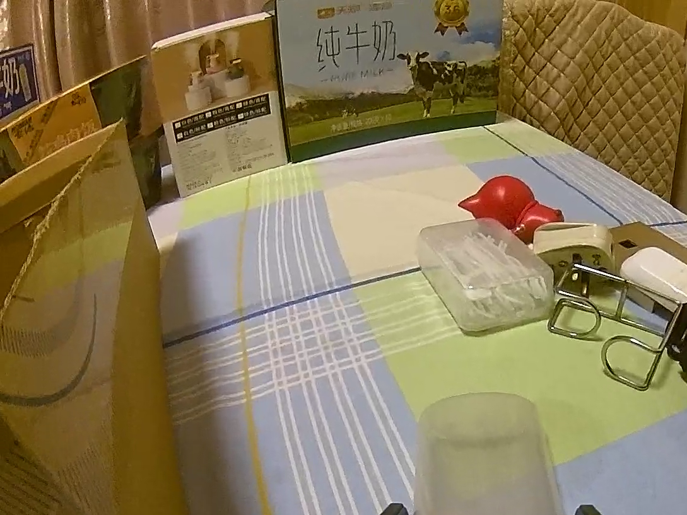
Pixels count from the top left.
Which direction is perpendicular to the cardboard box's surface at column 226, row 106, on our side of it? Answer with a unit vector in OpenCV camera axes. x=0.28, y=0.43, z=-0.86
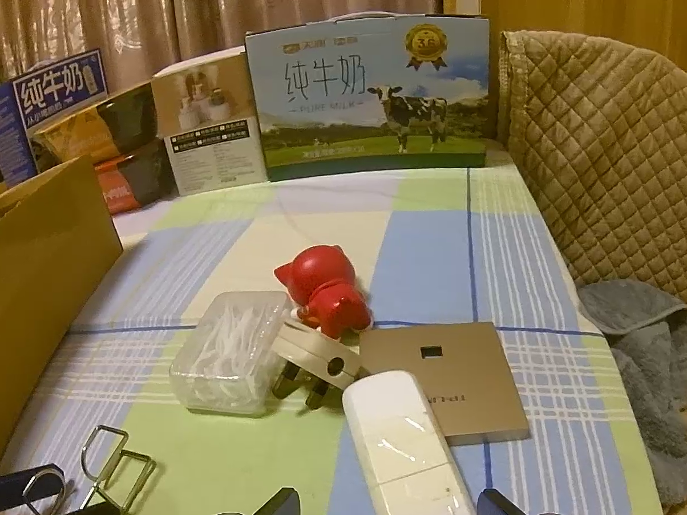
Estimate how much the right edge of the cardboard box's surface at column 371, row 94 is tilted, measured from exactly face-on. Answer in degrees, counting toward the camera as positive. 1
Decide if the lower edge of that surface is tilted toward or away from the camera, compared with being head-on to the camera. Away
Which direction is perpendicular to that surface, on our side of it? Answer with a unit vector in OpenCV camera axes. x=-0.06, y=0.51, z=-0.86
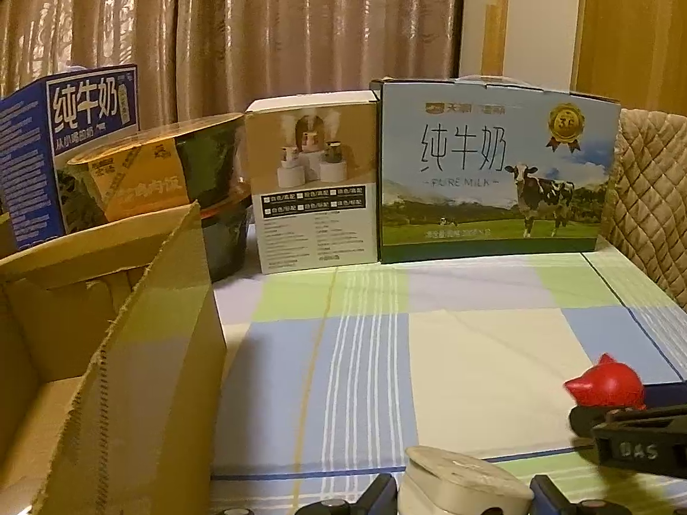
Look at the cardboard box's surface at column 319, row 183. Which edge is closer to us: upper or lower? Upper
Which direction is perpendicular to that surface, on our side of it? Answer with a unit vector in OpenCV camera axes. x=0.04, y=0.38, z=-0.92
